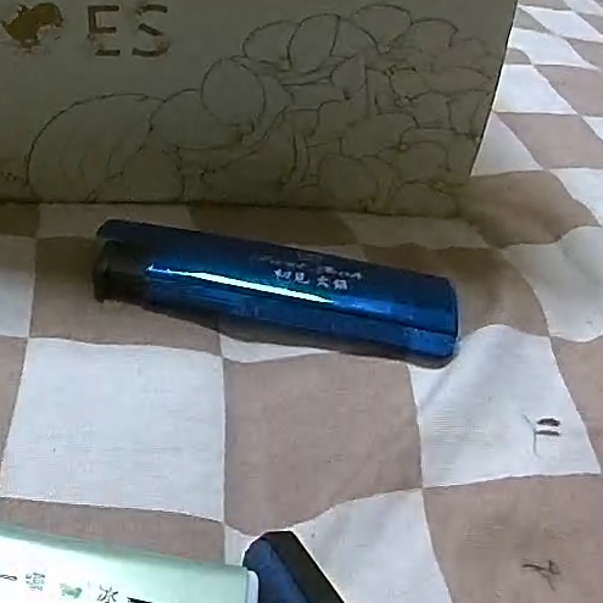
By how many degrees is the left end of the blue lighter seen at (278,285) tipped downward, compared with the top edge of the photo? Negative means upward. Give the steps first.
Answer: Ends: left (94,253); right (459,322)
Result: -11
